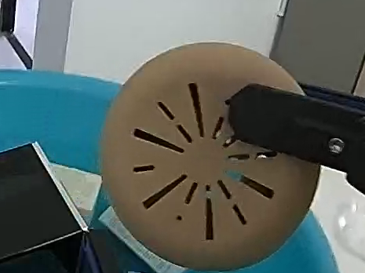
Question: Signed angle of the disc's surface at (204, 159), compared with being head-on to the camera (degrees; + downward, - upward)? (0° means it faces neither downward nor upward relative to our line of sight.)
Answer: 7

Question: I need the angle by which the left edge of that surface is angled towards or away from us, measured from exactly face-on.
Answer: 6° away

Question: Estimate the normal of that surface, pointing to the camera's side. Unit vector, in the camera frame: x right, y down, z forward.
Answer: (-0.15, 0.07, -0.99)

